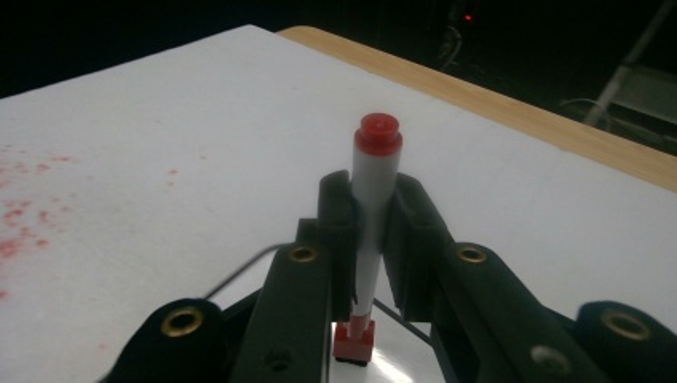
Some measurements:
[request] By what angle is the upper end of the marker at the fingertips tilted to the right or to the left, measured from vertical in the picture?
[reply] 5 degrees right
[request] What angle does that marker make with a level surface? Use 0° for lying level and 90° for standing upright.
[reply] 74 degrees
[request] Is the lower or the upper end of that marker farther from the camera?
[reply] Lower
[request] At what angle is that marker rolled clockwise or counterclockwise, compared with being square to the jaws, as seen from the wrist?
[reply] 1 degree CW
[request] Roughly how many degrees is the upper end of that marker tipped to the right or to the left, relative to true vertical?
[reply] 5 degrees left
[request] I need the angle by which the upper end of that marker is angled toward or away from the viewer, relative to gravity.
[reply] 15 degrees away
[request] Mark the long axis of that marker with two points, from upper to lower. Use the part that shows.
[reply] (x=379, y=113) and (x=358, y=363)
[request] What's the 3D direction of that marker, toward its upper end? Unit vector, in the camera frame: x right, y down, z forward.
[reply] (0.03, -0.88, -0.47)
